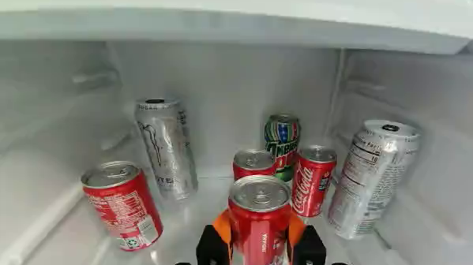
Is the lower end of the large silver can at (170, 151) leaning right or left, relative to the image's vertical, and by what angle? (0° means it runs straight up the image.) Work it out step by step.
Ends: lower (182, 198); upper (156, 98)
Result: 14° right

